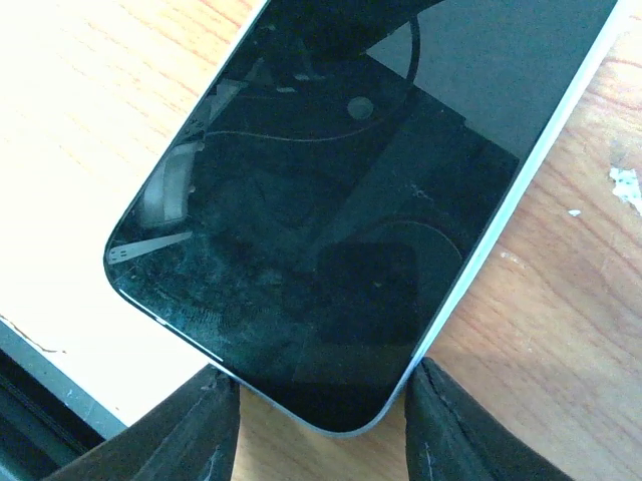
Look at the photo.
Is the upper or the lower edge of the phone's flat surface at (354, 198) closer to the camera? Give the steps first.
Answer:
Normal (right, down, forward): [-0.09, -0.08, -0.99]
Result: Lower
